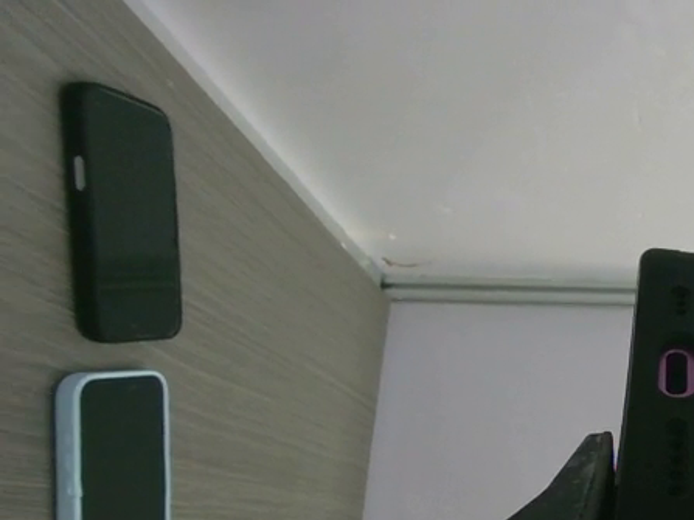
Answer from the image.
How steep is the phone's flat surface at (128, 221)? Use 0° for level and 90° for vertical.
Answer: 1°
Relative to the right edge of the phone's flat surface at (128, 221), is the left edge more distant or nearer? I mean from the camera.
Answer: nearer
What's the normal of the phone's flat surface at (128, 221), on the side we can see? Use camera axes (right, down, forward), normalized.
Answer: (0.91, -0.01, -0.41)
